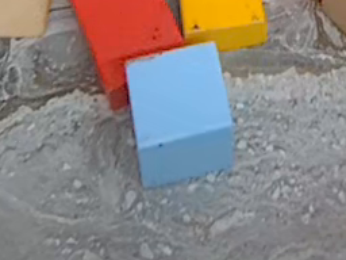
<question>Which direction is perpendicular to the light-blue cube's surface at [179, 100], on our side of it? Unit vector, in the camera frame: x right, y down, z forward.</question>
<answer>[-0.05, -0.41, -0.91]</answer>
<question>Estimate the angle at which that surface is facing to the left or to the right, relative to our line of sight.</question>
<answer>to the left by 3 degrees</answer>
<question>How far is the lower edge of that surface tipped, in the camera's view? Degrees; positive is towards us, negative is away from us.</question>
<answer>26</answer>
